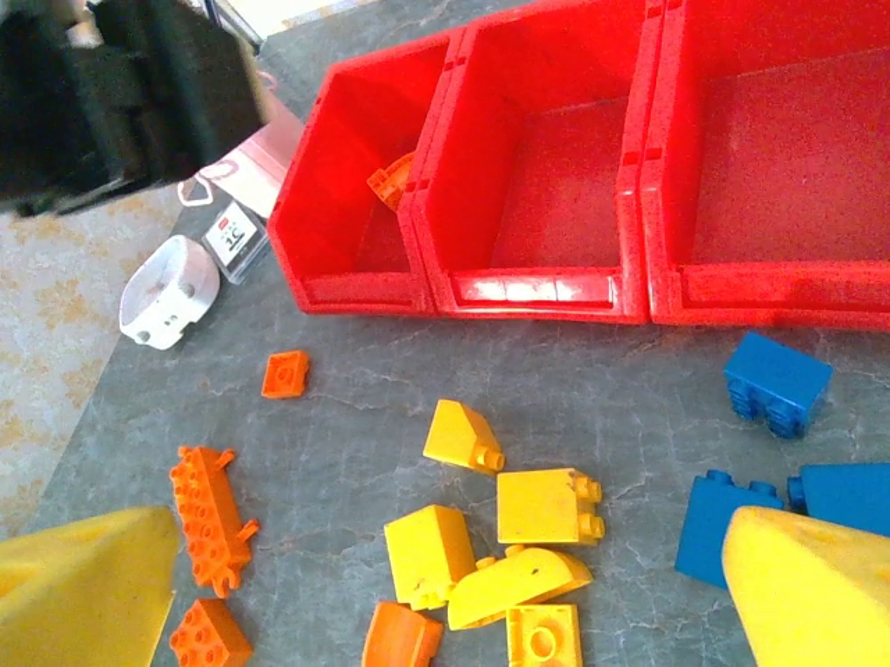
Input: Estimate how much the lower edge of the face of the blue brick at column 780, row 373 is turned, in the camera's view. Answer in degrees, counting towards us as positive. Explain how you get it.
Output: Normal (right, down, forward): [-0.49, -0.40, -0.78]
Result: 20
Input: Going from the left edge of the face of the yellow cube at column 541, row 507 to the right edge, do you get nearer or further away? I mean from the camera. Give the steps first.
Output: Normal (right, down, forward): [-0.49, -0.36, -0.79]
Result: nearer
